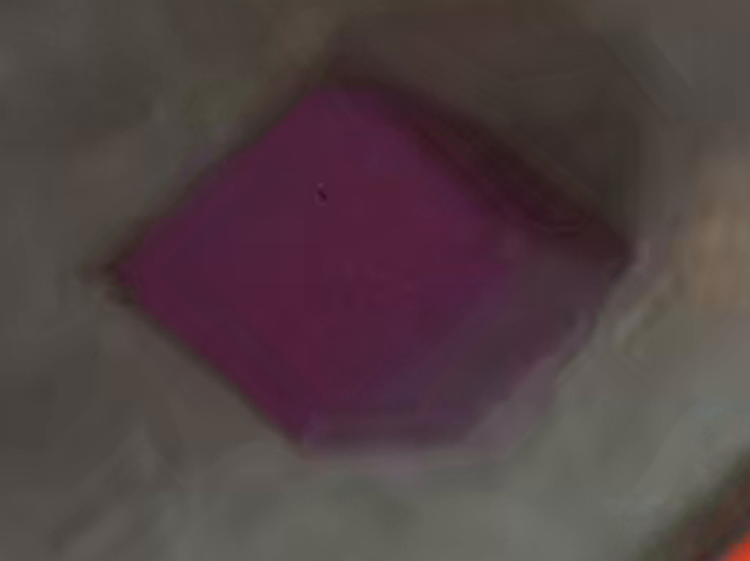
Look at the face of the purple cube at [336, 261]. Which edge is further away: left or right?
left
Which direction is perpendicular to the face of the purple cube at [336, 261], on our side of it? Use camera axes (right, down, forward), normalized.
[-0.43, -0.09, -0.90]
